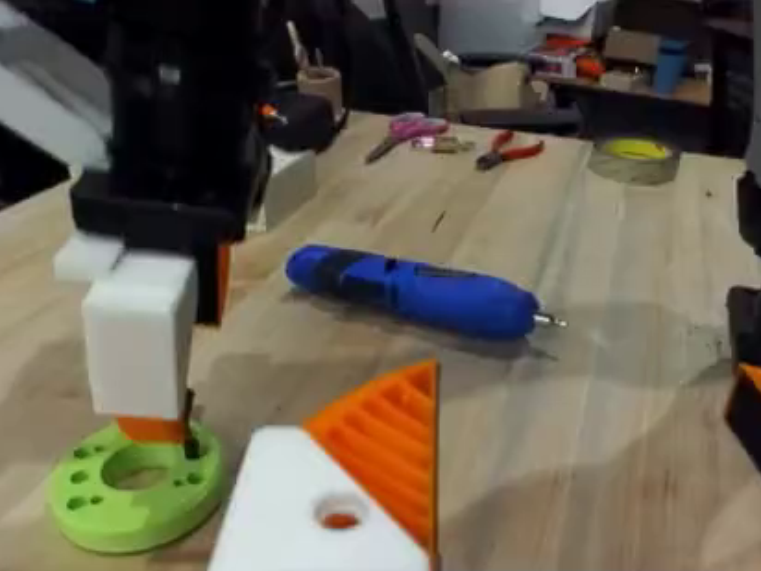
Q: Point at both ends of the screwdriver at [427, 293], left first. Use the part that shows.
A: [287, 262] and [566, 325]
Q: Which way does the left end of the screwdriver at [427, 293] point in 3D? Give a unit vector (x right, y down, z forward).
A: x=-0.88, y=-0.20, z=0.42
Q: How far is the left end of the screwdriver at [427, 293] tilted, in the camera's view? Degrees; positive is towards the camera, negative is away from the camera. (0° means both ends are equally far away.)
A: -22
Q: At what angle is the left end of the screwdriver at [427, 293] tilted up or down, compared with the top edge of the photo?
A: up by 13°
